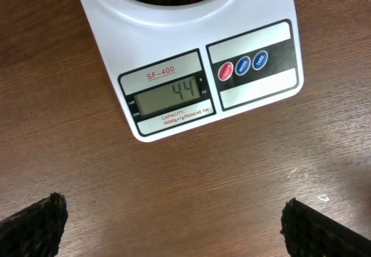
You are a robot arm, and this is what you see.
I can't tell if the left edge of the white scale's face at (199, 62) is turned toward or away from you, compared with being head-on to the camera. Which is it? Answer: Toward me
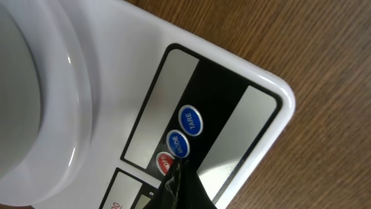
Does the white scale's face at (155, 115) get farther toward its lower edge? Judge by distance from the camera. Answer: Yes
